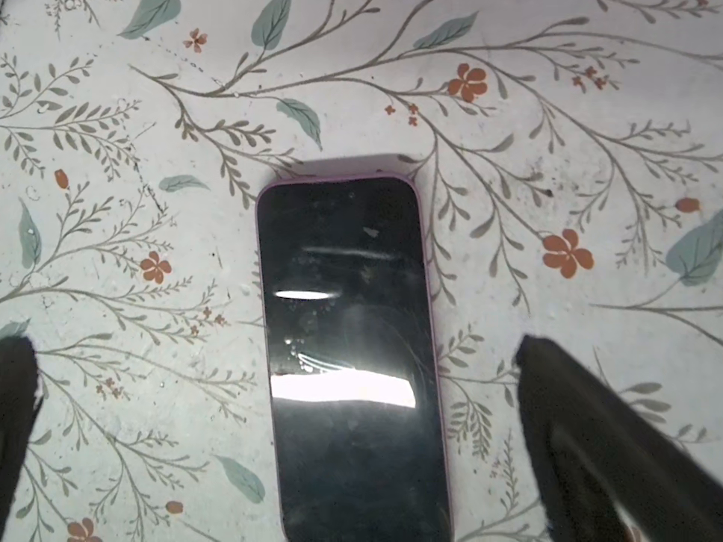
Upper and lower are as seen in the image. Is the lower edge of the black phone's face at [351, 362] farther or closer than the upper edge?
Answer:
farther
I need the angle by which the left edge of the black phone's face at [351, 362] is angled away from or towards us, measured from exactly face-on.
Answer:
3° away
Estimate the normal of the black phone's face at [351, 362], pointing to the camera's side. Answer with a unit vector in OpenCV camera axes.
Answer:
(-0.03, 0.29, -0.96)
